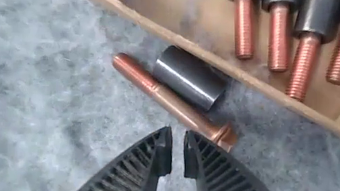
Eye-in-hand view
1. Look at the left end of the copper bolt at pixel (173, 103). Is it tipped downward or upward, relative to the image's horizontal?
Upward.
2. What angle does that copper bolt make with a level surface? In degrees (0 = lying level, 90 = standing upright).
1 degree.
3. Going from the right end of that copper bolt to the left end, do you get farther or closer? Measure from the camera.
Farther.
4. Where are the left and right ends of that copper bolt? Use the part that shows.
(113, 58) and (231, 147)
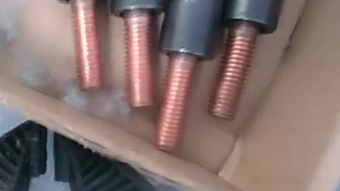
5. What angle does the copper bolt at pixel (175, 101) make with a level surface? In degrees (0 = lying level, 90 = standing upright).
6 degrees.
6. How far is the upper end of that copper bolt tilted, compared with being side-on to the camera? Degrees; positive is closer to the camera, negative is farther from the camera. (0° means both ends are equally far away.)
4
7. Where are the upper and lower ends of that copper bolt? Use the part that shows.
(185, 53) and (165, 150)
